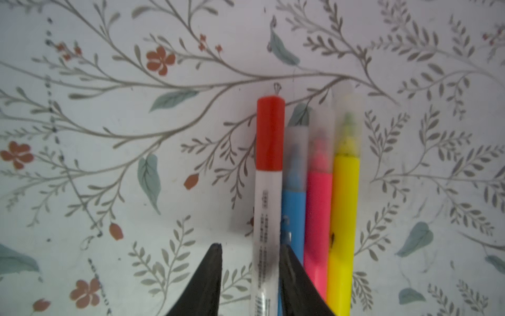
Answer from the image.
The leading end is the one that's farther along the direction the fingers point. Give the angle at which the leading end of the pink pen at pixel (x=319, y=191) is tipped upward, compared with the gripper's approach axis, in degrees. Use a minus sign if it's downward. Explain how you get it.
Ends: upper (x=324, y=100); lower (x=313, y=296)
Axis, lower to upper (right, down, forward): [0.08, -1.00, 0.04]
Fingers: [-0.02, -0.47, 0.88]
Result: 60
